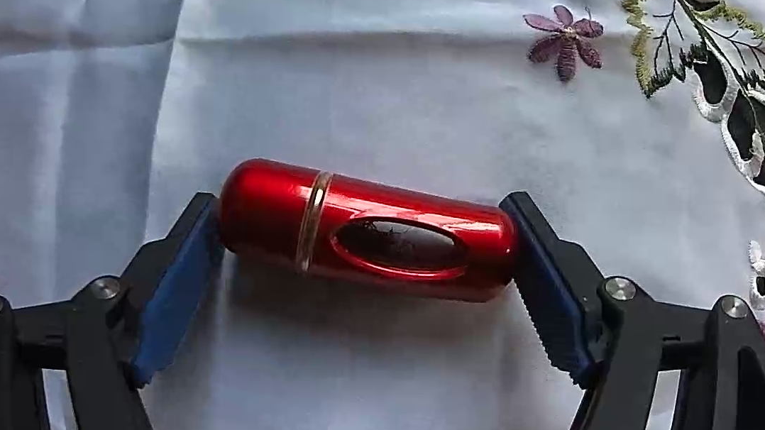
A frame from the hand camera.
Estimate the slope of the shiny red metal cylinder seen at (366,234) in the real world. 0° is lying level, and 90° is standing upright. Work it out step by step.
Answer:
Ends: left (221,192); right (514,264)
Axis, right to left (right, down, forward): (-0.97, -0.24, -0.05)
Up: (0.01, -0.12, -0.99)
Result: 4°
